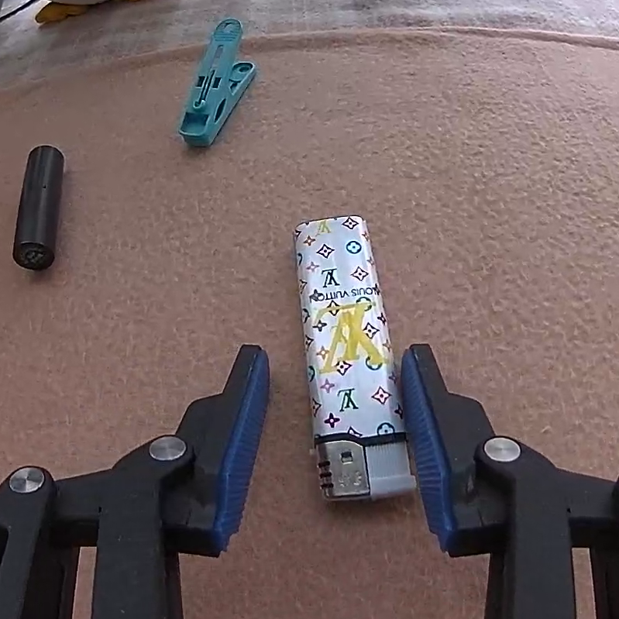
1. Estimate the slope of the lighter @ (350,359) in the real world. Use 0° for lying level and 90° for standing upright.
0 deg
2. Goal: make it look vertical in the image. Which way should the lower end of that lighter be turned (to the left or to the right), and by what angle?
Turn it 9 deg left
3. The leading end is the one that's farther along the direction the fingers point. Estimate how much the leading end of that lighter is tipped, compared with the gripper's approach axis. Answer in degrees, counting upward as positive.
39
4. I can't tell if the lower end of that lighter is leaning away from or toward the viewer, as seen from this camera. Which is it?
Toward
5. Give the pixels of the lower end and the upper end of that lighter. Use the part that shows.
(371,500) and (328,217)
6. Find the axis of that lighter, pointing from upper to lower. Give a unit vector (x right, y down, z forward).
x=0.10, y=0.89, z=-0.45
